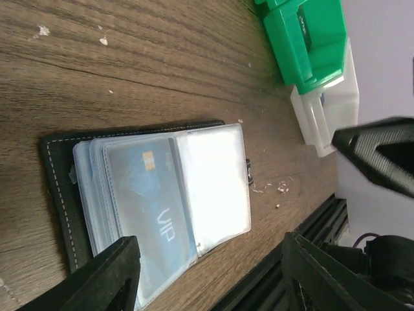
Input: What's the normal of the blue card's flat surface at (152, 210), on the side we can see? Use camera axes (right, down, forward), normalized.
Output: x=0.82, y=-0.09, z=-0.56
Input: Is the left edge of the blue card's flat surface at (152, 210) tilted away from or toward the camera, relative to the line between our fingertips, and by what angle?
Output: toward the camera by 57°
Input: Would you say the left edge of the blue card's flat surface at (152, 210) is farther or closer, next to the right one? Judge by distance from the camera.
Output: closer
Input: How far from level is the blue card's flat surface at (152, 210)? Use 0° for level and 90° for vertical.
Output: 4°
